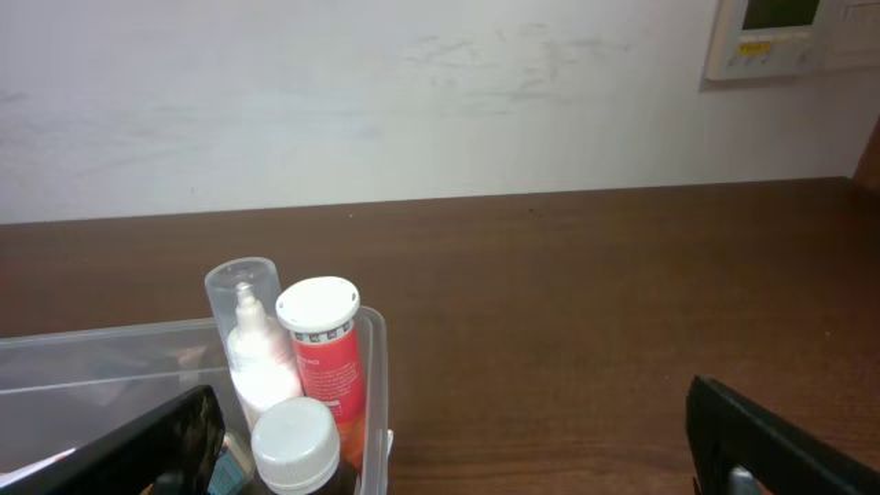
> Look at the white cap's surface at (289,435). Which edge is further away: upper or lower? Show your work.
Normal (right, down, forward): [-0.03, -0.86, -0.50]
Result: upper
